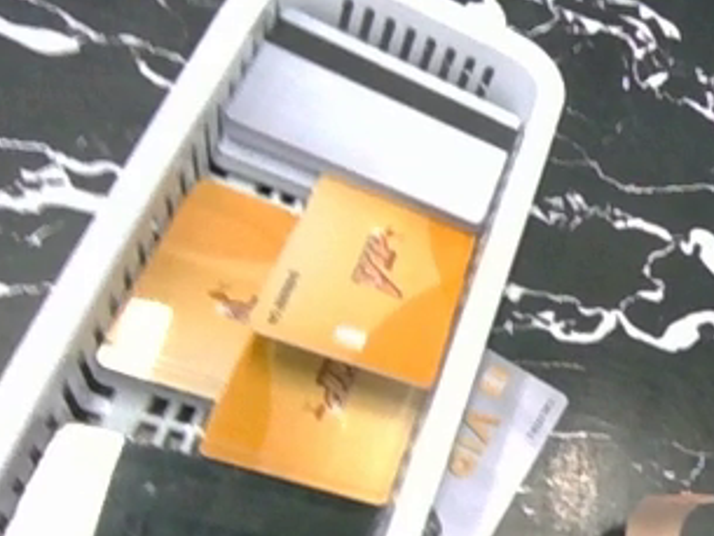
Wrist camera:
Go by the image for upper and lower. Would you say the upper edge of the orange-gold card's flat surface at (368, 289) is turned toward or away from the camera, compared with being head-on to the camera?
away
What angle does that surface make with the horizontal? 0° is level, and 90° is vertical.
19°
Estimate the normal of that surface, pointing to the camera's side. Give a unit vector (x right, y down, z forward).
x=0.26, y=-0.69, z=-0.68
